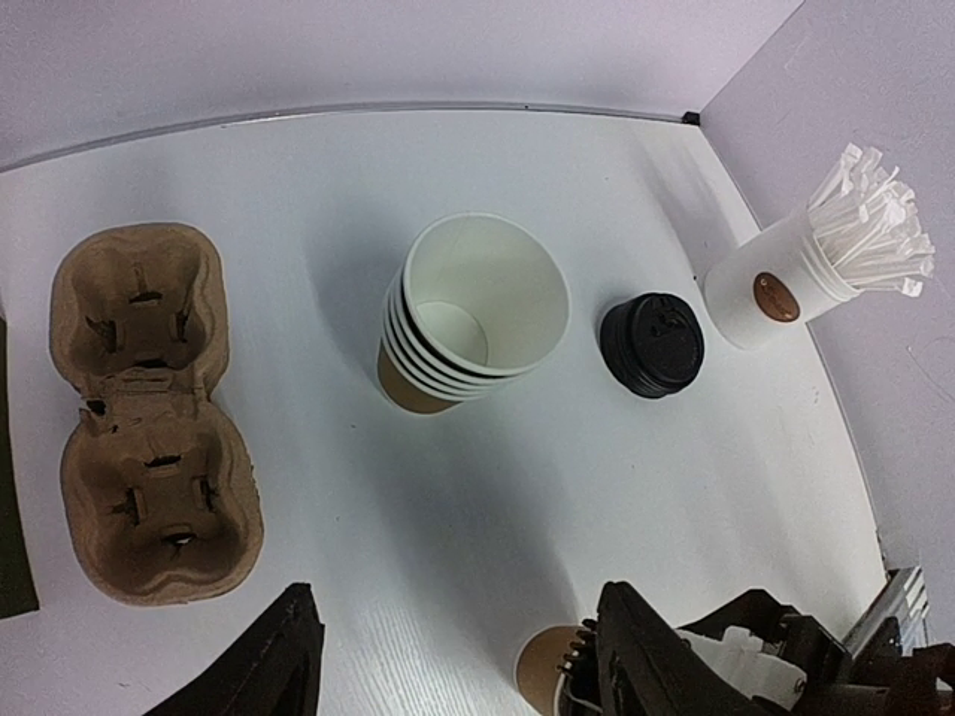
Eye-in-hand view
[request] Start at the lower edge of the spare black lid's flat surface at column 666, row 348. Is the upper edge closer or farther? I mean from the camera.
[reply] farther
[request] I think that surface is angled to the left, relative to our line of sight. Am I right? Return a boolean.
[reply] false
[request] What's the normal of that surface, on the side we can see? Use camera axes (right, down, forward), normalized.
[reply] x=0.28, y=-0.22, z=-0.93
